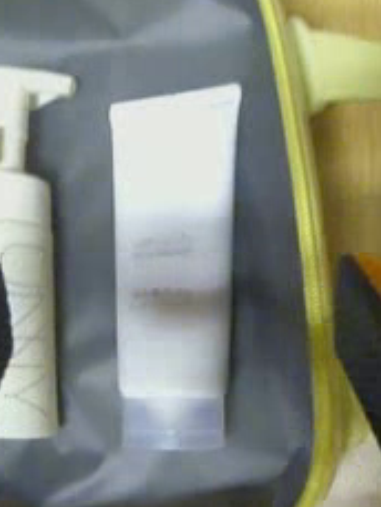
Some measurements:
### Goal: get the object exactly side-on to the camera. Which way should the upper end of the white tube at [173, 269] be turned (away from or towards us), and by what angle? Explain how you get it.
Ends: upper [173, 86]; lower [173, 448]
Axis, lower to upper (right, down, forward): (-0.01, -1.00, 0.09)
Result: turn it towards us by 4°

